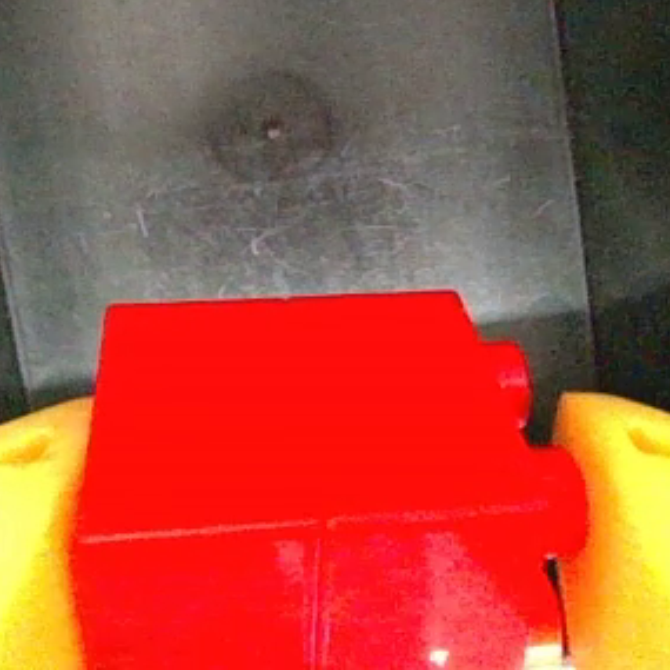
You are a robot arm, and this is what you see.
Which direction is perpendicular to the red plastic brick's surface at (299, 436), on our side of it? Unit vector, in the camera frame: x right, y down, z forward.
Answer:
[0.02, -0.80, -0.60]
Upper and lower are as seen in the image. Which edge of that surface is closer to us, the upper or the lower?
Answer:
the lower edge
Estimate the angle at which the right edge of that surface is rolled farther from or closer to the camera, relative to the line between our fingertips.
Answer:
2 degrees farther from the camera
